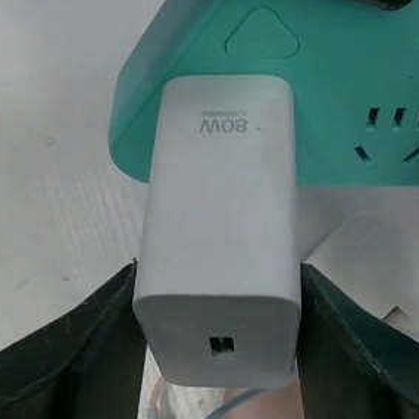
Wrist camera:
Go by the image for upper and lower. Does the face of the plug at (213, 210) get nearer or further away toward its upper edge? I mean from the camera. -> further away
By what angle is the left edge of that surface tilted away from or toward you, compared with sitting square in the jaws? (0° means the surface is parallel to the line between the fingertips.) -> 3° away
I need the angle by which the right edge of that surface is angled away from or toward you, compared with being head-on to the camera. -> 5° toward
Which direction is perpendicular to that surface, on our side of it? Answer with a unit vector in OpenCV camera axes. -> (-0.08, -0.44, -0.89)
